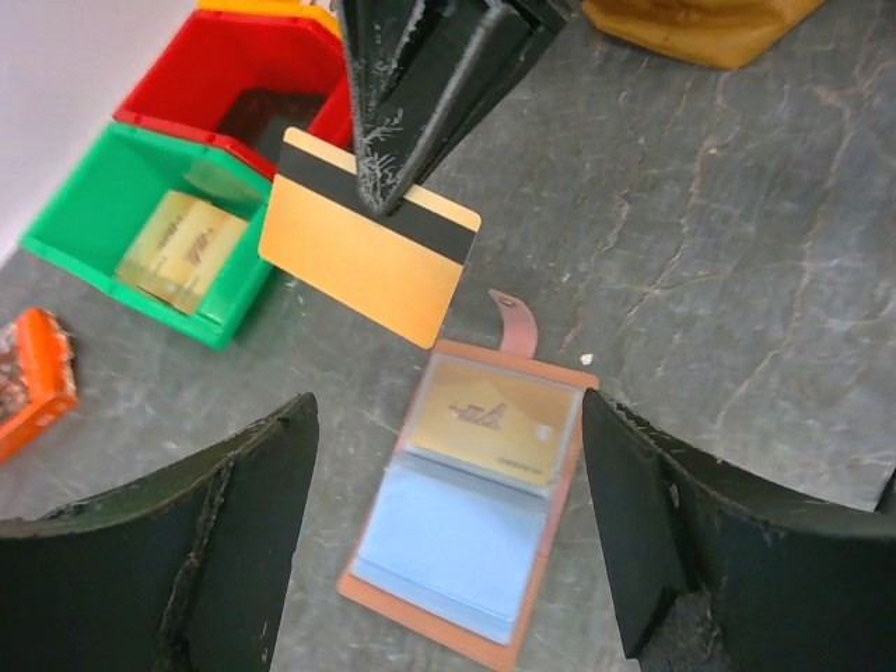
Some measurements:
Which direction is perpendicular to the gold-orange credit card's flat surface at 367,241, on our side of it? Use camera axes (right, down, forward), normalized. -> x=-0.36, y=0.21, z=-0.91
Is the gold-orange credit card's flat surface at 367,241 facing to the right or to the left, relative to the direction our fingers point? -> left
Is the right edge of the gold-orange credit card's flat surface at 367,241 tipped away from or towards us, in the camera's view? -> towards
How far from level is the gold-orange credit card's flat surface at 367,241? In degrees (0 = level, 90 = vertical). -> 35 degrees
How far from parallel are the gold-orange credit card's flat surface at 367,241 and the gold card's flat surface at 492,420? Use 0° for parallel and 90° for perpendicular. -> 35 degrees
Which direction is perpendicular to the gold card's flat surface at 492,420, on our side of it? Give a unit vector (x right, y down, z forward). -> x=-0.32, y=-0.38, z=-0.87
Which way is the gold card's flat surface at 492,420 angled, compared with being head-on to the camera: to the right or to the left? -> left
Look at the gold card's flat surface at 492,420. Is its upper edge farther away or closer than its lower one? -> farther away
